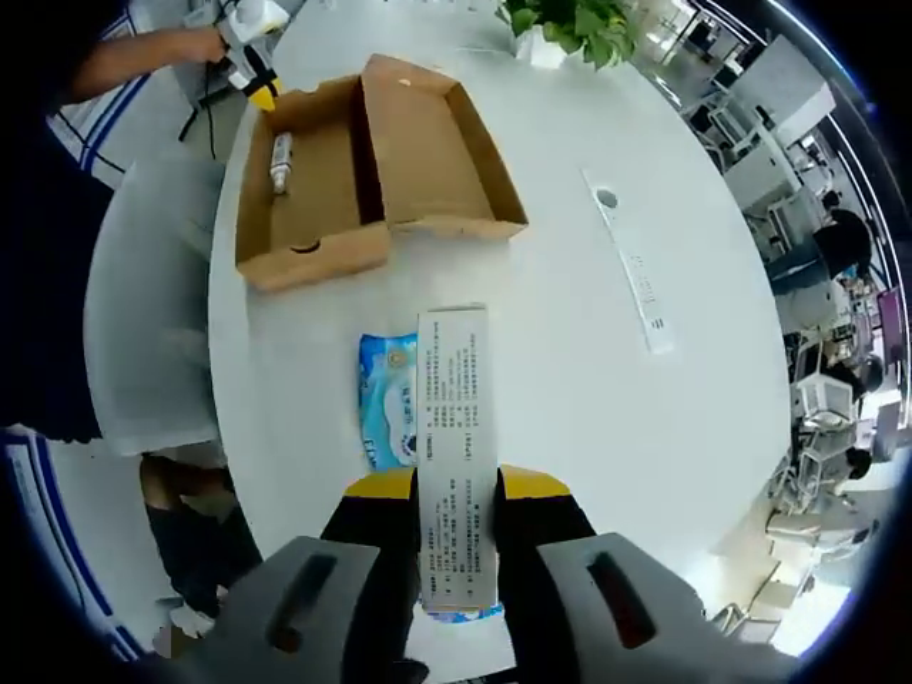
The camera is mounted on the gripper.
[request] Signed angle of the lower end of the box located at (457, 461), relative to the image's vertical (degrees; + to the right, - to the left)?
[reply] 0
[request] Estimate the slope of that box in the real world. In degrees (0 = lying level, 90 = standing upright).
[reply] 9°
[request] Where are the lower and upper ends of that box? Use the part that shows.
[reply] (458, 611) and (456, 307)
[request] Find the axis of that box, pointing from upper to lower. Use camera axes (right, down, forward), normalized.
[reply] [0.00, 0.95, -0.32]
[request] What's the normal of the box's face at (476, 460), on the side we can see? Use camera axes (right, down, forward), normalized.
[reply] [-0.07, -0.32, -0.95]
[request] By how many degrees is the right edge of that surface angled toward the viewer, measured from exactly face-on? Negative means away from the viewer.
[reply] 0
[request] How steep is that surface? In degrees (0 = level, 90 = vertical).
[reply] 14°
